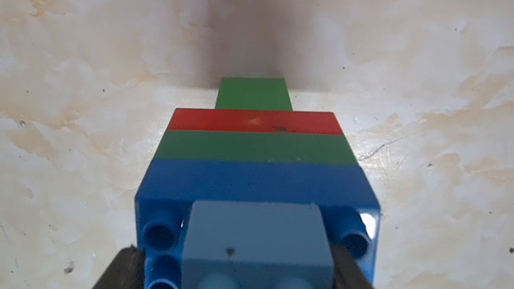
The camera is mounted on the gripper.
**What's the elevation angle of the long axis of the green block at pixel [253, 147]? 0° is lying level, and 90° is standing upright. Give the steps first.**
Ends: left [155, 144]; right [356, 150]
Axis, right to left (right, down, forward): x=-1.00, y=-0.02, z=-0.02
Up: x=0.03, y=0.47, z=-0.88
Result: 1 deg.

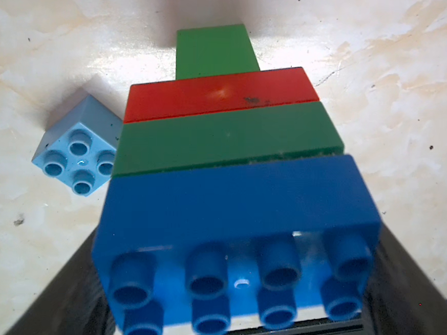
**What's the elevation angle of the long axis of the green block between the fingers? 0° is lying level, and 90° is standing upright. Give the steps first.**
Ends: right [340, 124]; left [112, 154]
Axis, left to right (right, down, forward): x=0.99, y=-0.12, z=0.08
Up: x=0.13, y=0.71, z=-0.69
Result: 1 deg.

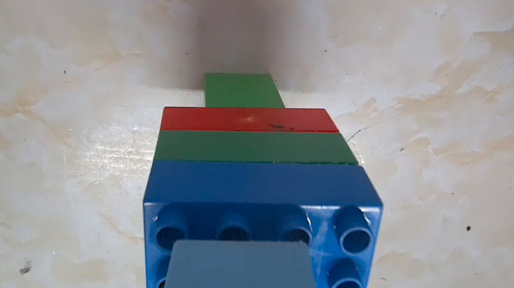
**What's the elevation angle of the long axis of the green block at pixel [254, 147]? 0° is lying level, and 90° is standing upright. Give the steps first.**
Ends: right [356, 148]; left [154, 146]
Axis, left to right (right, down, forward): x=0.99, y=0.01, z=0.11
Up: x=0.14, y=0.45, z=-0.88
Result: 3 deg.

